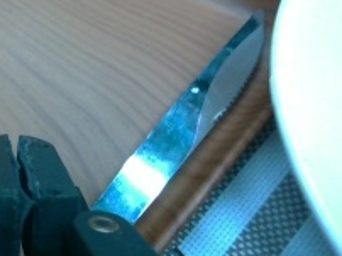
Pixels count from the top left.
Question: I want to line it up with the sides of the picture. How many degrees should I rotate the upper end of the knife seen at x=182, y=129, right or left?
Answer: turn it left by 40 deg

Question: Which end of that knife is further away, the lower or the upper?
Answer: upper

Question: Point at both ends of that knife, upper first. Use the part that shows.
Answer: x=275, y=17 and x=106, y=220

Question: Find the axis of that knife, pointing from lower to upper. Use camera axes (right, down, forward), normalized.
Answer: [0.50, -0.67, 0.56]

